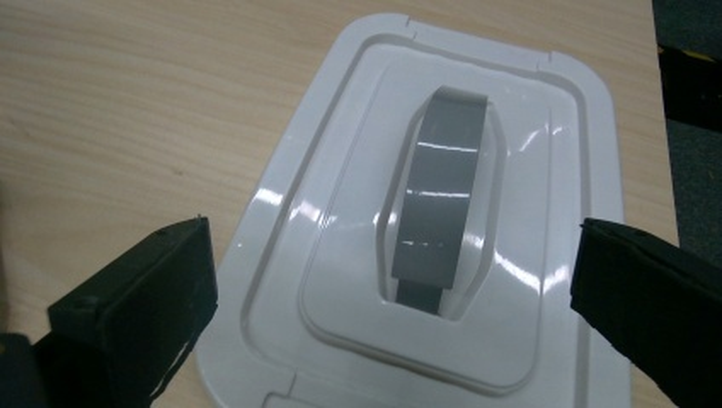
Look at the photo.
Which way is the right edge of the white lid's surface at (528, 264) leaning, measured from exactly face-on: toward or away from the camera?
Away from the camera
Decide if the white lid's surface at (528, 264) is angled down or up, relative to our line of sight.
Up
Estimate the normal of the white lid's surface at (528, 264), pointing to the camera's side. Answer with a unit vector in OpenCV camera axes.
x=0.07, y=-0.51, z=-0.86
